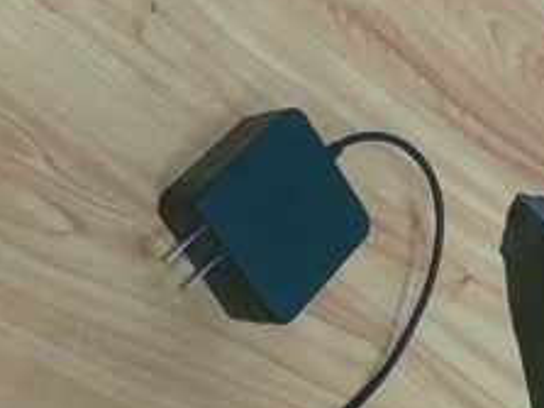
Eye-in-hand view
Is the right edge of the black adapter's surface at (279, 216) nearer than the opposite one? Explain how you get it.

Normal (right, down, forward): x=0.59, y=-0.05, z=-0.81
Result: No

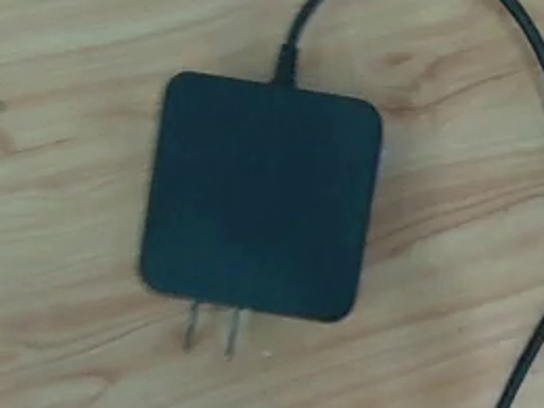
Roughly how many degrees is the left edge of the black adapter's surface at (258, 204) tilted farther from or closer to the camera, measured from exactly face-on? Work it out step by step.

Normal (right, down, forward): x=-0.12, y=-0.12, z=-0.99
Result: Farther from the camera by 8°

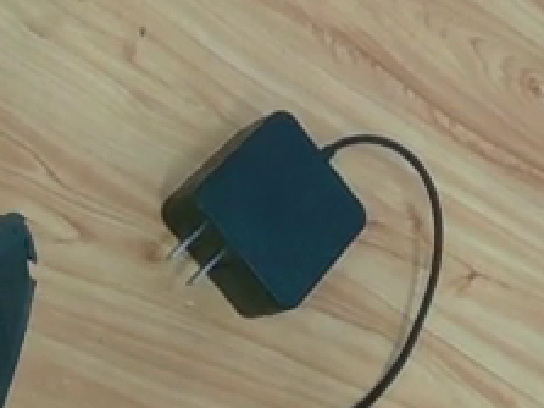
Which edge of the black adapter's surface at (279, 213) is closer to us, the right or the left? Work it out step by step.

Normal (right, down, forward): x=0.52, y=-0.21, z=-0.83
Result: The left edge

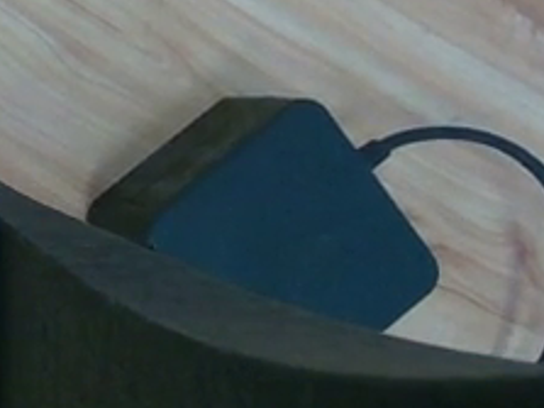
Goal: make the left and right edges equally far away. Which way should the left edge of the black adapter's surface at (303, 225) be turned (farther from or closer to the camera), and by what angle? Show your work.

Normal (right, down, forward): x=0.60, y=0.09, z=-0.80
Result: Turn it farther from the camera by 38°

